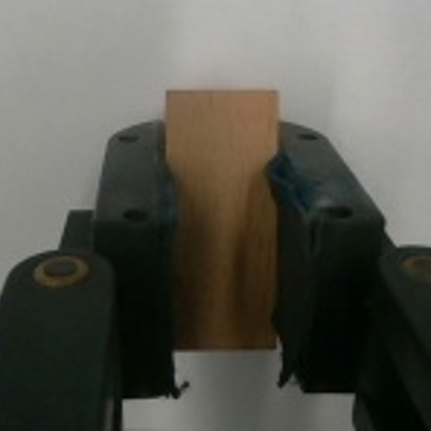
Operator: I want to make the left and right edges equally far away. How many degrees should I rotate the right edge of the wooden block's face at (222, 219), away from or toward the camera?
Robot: turn it 6° toward the camera
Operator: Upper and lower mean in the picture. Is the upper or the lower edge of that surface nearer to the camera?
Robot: upper
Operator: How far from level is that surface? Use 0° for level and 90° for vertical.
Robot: 5°
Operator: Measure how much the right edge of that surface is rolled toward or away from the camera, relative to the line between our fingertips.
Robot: 3° away
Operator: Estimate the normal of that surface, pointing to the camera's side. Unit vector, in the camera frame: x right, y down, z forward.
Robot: [0.10, 0.16, -0.98]
